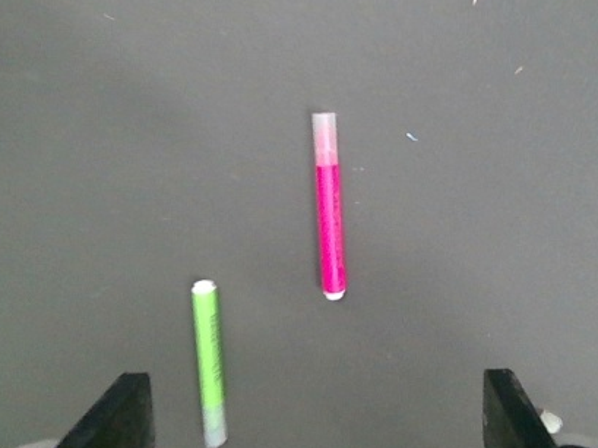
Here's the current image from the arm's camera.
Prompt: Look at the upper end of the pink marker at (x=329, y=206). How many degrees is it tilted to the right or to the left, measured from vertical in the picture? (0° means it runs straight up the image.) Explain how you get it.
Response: Ends: upper (x=323, y=112); lower (x=335, y=300)
Result: 4 degrees to the left

